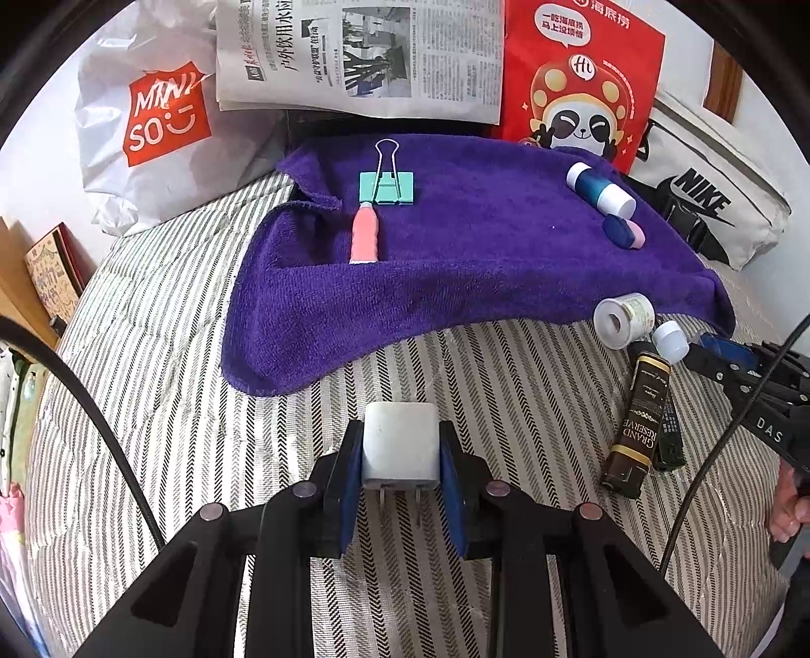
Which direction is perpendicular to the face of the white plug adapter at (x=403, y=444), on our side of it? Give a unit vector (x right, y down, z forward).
(0.03, -0.50, -0.87)
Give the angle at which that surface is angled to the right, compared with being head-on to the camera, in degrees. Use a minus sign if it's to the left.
1
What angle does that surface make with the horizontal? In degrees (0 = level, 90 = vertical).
9°
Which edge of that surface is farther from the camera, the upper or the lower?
Upper
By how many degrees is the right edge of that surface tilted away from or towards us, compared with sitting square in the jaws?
0°
